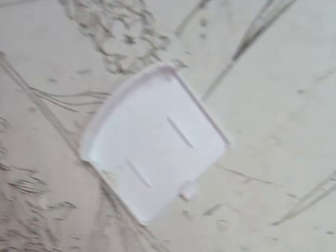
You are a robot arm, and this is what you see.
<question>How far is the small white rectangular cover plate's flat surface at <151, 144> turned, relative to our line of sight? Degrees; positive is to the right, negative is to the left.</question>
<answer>-11</answer>
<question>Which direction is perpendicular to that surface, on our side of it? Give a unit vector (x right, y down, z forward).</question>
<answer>x=-0.15, y=-0.01, z=-0.99</answer>
